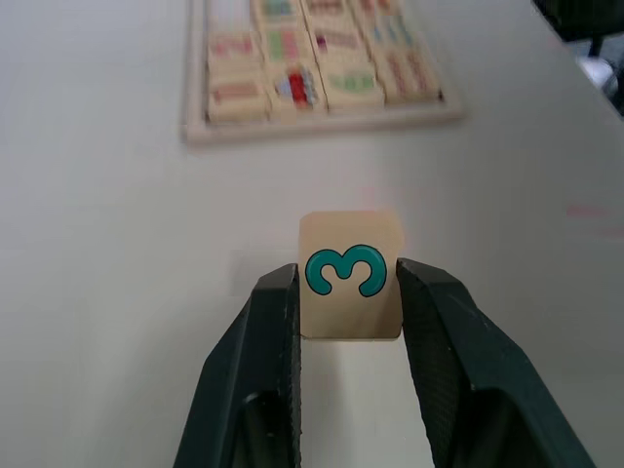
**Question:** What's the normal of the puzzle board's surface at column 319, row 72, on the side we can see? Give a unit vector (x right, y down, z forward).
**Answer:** [0.02, -0.50, -0.87]

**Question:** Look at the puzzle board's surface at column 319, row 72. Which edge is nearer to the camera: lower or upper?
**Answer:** Lower

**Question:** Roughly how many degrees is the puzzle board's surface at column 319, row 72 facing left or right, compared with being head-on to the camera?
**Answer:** Right by 3°

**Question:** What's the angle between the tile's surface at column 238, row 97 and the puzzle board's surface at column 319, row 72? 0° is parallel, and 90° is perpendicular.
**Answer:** 1°

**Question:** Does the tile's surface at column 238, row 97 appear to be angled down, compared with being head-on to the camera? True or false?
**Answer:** False

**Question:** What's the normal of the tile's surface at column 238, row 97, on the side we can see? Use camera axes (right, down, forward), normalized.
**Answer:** [0.01, -0.50, -0.87]

